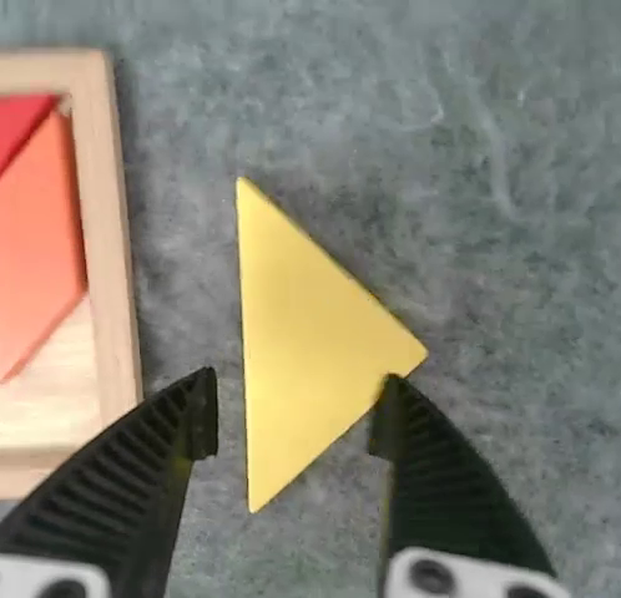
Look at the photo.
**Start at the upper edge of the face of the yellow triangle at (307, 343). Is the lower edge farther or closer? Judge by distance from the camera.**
Farther

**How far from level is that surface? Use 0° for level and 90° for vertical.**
2°

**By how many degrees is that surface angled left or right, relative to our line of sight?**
5° right

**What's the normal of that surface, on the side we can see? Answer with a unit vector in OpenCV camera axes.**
(0.08, 0.14, -0.99)

